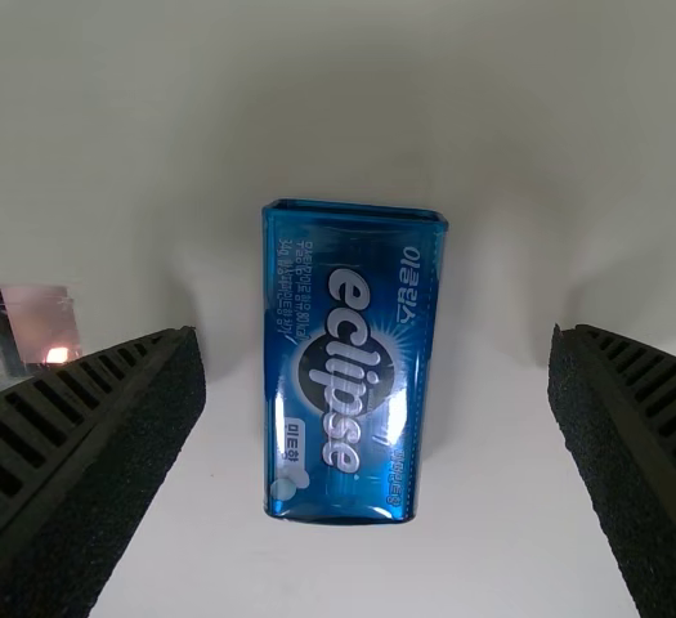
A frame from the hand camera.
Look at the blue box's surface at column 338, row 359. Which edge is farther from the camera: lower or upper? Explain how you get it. Normal (right, down, forward): x=-0.09, y=0.27, z=-0.96
Result: lower
